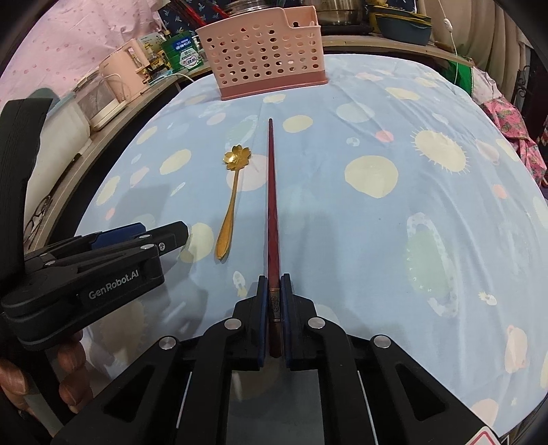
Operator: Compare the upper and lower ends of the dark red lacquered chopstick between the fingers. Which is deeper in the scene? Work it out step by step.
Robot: Ends: lower (275, 357); upper (270, 118)
Axis, upper to lower (right, down, forward): [0.02, 0.80, -0.60]
Result: Upper
